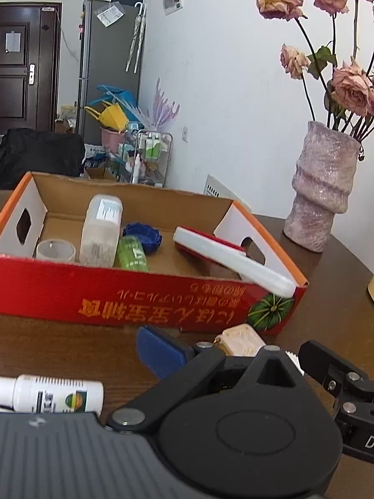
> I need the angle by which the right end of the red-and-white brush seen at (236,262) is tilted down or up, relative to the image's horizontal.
down by 27 degrees
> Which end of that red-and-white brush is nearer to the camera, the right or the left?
right
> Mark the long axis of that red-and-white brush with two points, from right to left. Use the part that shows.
(296,295) and (174,232)
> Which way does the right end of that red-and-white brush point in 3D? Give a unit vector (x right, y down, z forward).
x=0.47, y=0.25, z=-0.85
